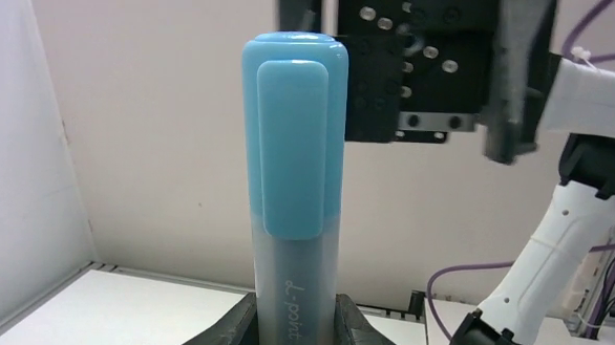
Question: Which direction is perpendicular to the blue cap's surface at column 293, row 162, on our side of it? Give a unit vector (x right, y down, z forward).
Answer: [0.05, 0.32, -0.95]

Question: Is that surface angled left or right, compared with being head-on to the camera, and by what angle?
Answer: right by 1°

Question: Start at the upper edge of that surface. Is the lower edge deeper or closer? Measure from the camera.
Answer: deeper

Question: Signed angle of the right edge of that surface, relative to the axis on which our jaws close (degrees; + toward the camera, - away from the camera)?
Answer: -4

